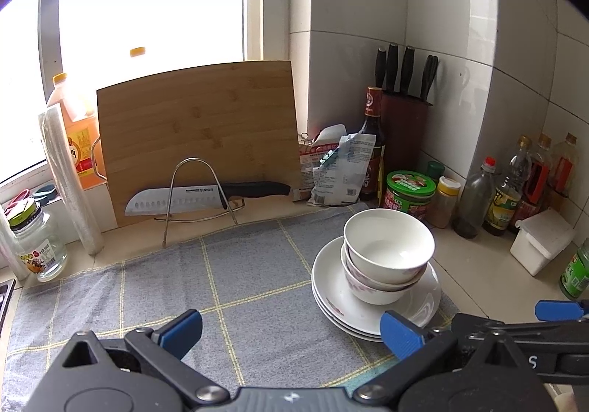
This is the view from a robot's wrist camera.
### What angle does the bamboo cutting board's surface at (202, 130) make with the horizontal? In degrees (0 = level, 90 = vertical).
71 degrees

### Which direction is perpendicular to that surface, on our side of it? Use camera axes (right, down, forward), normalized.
x=0.37, y=0.21, z=-0.91

